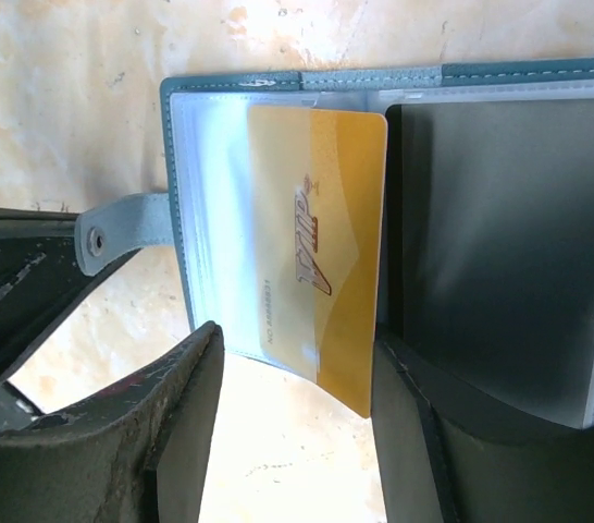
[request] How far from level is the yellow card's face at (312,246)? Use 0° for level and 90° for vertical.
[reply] 11 deg
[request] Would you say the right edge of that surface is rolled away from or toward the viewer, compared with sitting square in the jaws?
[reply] Toward the viewer
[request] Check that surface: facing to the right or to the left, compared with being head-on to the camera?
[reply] To the left
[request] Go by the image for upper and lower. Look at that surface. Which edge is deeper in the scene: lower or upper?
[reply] The lower edge
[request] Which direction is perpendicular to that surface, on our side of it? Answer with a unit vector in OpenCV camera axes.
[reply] [-0.68, 0.27, -0.68]
